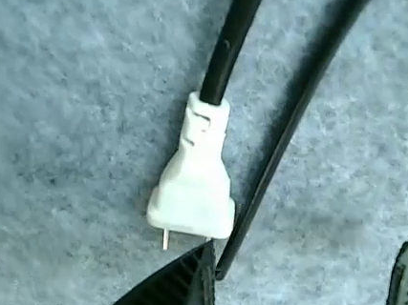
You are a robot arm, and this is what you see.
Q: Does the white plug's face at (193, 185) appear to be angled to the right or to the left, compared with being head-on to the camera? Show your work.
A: Normal (right, down, forward): (-0.12, 0.56, -0.82)
Result: left
